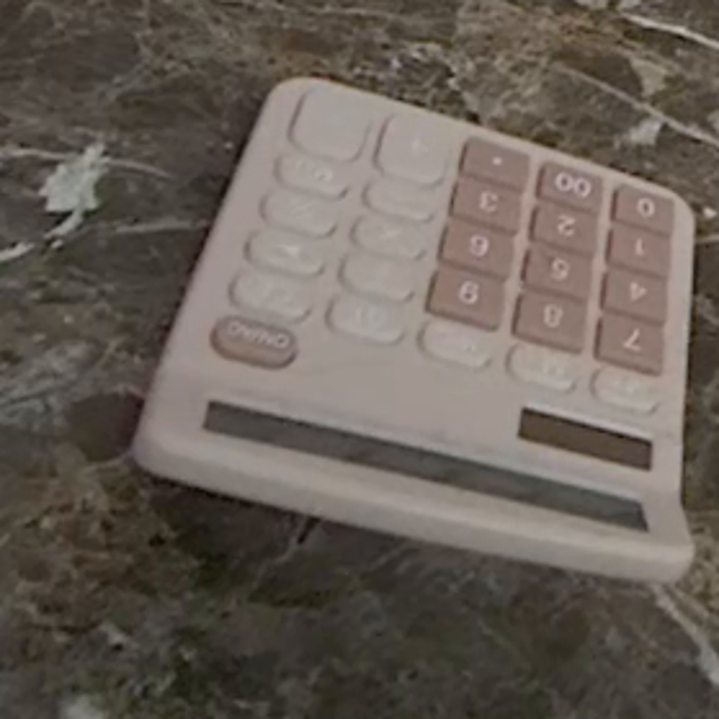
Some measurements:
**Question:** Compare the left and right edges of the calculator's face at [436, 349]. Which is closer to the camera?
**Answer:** The left edge.

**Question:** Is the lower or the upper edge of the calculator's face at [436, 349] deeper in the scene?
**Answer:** The upper edge.

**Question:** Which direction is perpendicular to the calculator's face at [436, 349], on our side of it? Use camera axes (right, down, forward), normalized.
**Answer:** (0.31, -0.68, -0.66)

